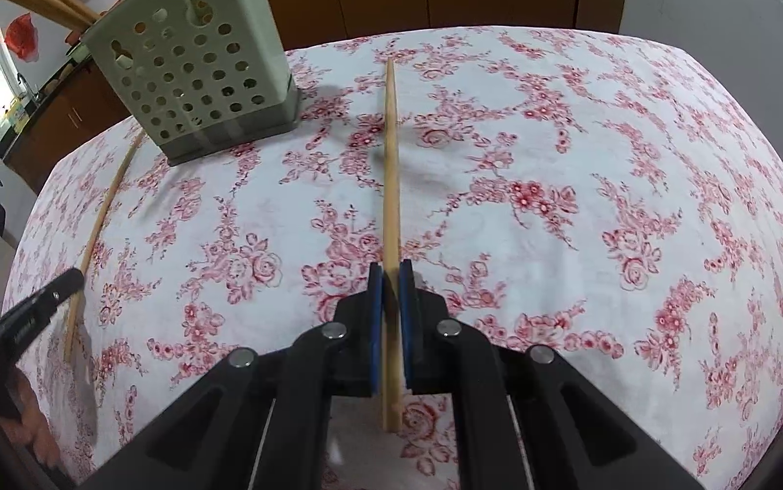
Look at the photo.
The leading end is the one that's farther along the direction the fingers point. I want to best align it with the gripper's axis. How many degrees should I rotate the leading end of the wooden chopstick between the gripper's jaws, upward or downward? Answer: Turn it 38 degrees down.
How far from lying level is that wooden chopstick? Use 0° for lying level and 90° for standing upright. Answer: 0 degrees.
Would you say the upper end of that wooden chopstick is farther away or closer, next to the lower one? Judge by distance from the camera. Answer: Farther away.
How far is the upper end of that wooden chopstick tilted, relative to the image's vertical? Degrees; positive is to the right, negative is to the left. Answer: 0
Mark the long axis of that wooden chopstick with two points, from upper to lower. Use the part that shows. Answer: x=390, y=58 and x=392, y=432
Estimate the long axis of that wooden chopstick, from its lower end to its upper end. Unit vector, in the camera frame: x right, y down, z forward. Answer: x=-0.01, y=-0.88, z=0.48
